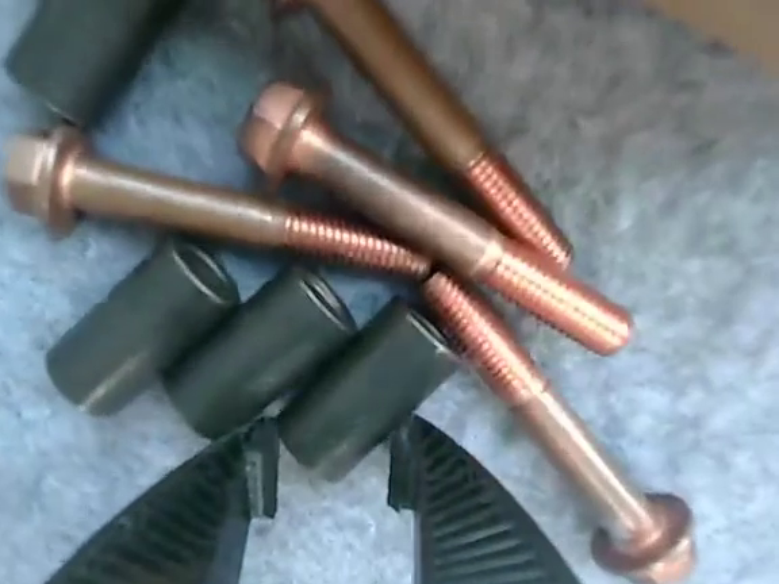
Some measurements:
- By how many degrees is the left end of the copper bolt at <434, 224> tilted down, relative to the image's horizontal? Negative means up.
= -31
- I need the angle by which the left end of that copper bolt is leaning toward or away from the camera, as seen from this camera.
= 7° toward the camera
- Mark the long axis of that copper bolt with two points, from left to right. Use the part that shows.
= <250, 112> and <626, 341>
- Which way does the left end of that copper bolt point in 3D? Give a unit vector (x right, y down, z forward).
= [-0.85, -0.51, -0.10]
